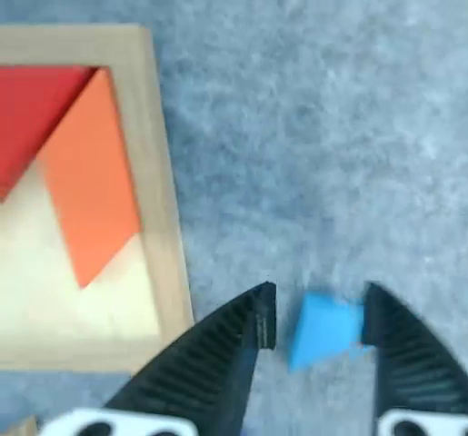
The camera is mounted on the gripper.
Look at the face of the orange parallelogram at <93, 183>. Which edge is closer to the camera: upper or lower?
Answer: Upper.
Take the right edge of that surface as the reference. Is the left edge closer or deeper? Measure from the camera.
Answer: Deeper.
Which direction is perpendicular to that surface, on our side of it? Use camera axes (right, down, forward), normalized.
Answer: (-0.13, 0.44, -0.89)
